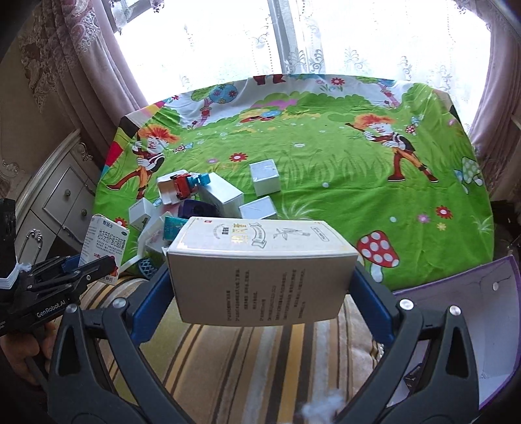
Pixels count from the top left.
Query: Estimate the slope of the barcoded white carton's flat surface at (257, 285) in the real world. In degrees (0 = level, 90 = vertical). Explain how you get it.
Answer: Normal (right, down, forward): x=0.08, y=0.29, z=-0.95
Up: x=-0.20, y=-0.60, z=-0.77
Result: 57°
